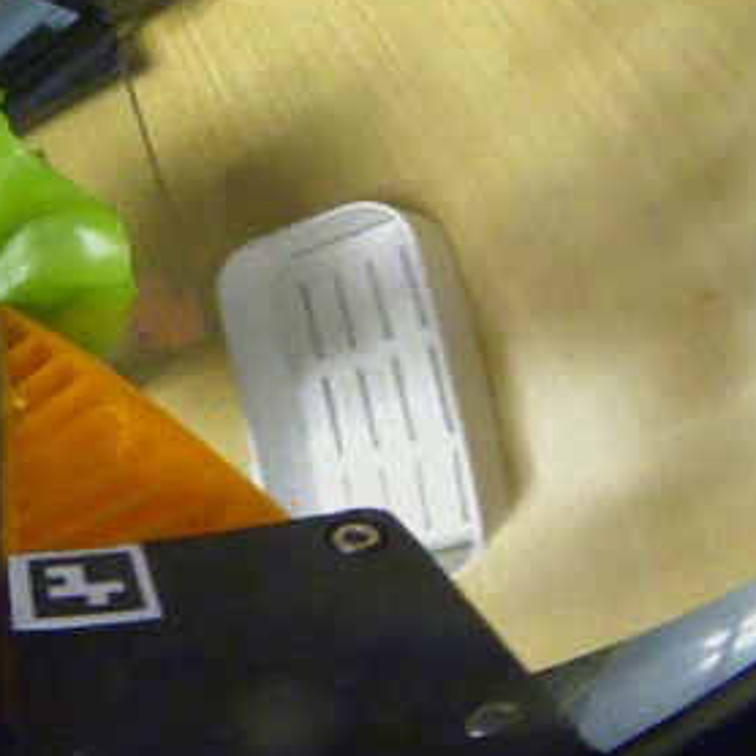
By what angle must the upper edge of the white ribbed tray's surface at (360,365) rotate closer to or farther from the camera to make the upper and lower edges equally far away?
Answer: turn it farther from the camera by 8°
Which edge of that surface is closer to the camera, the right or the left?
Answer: right
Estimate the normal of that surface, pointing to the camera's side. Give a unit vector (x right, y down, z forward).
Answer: [-0.21, 0.14, -0.97]
